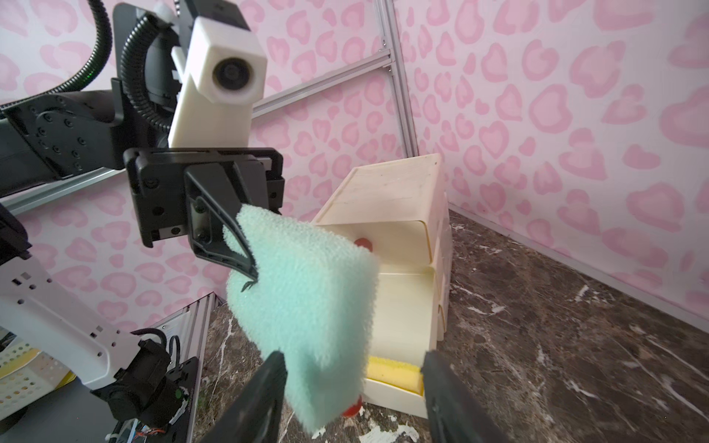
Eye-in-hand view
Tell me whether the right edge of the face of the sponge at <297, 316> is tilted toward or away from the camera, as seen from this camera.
toward the camera
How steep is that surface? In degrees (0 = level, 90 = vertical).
57 degrees
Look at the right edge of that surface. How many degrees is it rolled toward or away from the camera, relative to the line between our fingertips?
toward the camera by 44 degrees
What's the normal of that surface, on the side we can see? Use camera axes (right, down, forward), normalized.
(-0.69, 0.03, -0.72)
